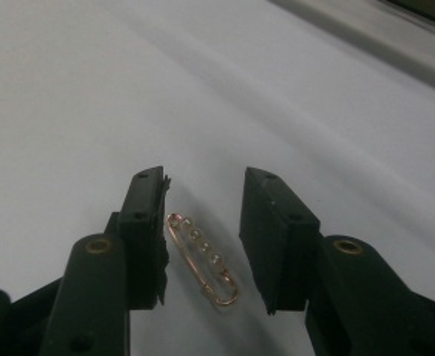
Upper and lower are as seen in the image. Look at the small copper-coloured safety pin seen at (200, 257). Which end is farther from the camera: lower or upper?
upper
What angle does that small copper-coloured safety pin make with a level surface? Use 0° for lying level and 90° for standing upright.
0°
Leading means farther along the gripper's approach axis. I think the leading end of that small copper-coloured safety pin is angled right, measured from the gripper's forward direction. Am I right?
no
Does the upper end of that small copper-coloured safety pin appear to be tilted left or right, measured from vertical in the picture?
left
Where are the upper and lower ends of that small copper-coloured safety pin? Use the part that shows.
(172, 212) and (231, 304)
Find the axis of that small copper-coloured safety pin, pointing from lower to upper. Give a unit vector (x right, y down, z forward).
x=-0.56, y=-0.74, z=0.36
